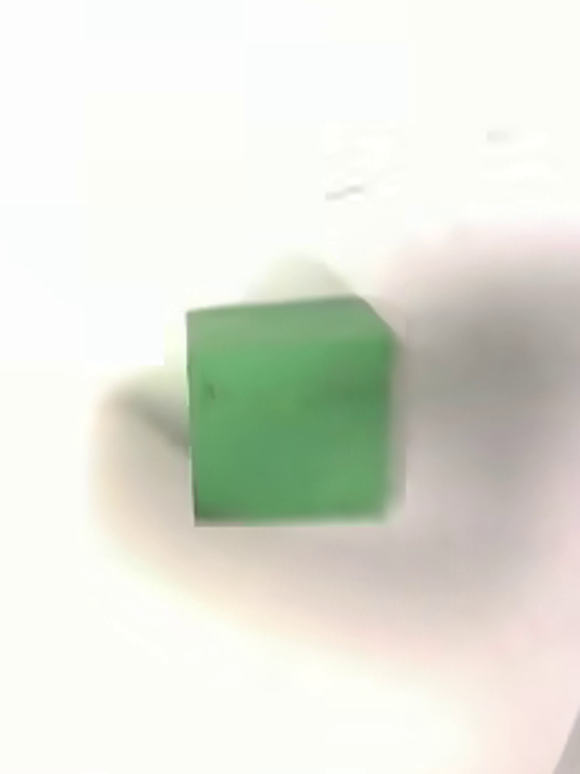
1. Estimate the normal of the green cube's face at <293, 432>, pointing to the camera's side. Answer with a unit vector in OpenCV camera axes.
[0.18, 0.27, -0.95]
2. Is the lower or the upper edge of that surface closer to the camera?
Upper
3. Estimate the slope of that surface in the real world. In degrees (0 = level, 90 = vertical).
5 deg
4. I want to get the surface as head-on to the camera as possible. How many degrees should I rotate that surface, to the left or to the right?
Turn it 11 deg left
